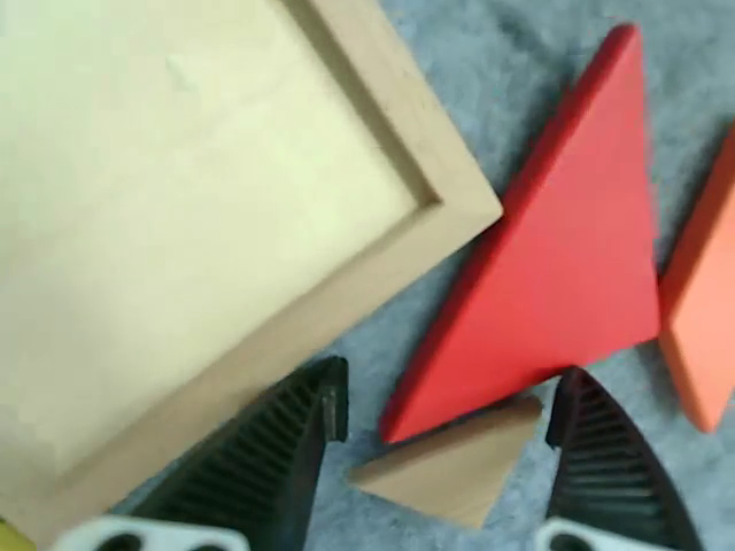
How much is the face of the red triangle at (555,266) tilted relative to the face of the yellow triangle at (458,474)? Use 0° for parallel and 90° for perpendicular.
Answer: 5°
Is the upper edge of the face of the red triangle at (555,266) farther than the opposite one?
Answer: no
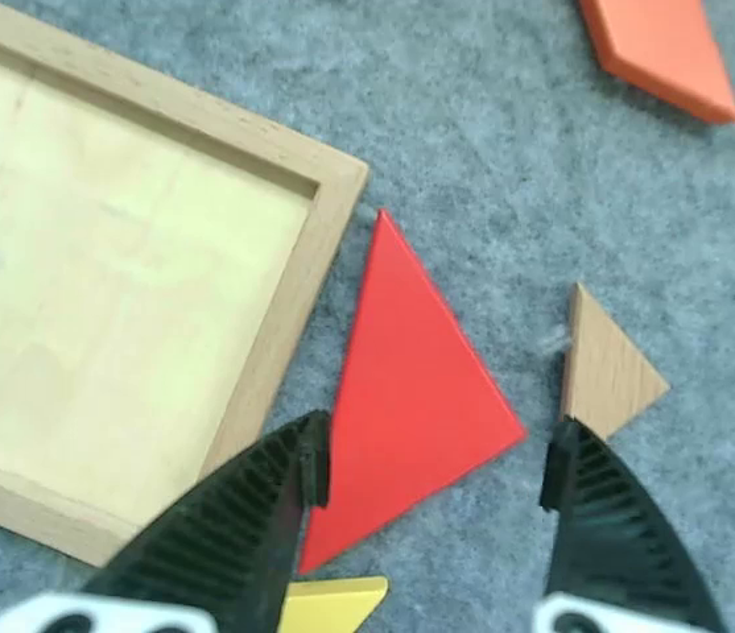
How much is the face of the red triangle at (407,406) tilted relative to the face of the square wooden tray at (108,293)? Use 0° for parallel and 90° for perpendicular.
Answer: 2°
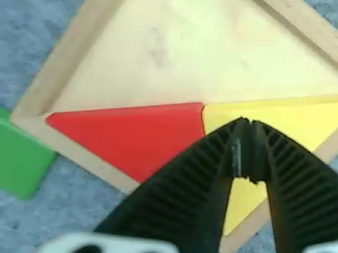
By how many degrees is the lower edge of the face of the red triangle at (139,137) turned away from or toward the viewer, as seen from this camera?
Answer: away by 35°
